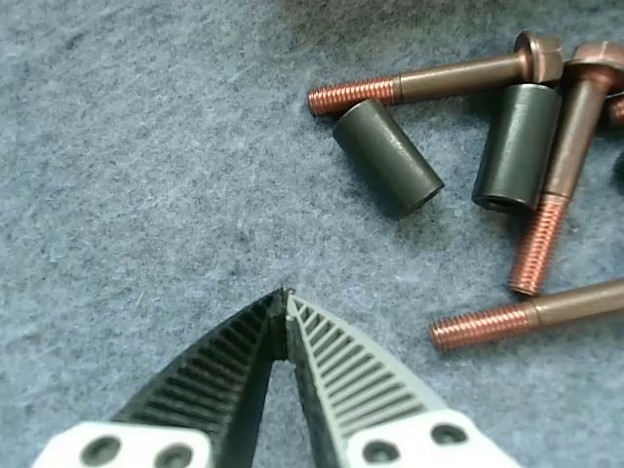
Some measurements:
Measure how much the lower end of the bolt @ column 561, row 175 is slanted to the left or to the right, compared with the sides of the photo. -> Left by 18 degrees
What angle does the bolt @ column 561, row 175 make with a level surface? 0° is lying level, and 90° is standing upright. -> 6 degrees
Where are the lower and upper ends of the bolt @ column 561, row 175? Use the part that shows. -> column 522, row 293 and column 603, row 41
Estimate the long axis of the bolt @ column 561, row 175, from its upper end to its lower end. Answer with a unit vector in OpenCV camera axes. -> [-0.30, 0.95, 0.02]
